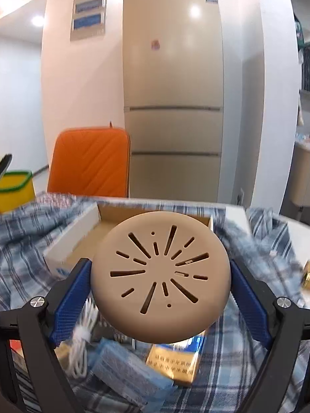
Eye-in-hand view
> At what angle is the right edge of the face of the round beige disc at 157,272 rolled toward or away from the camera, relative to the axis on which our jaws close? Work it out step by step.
Normal (right, down, forward): x=-0.05, y=-0.64, z=-0.77
Line between the fingertips: x=1.00, y=0.00, z=-0.02
Result: 2 degrees toward the camera
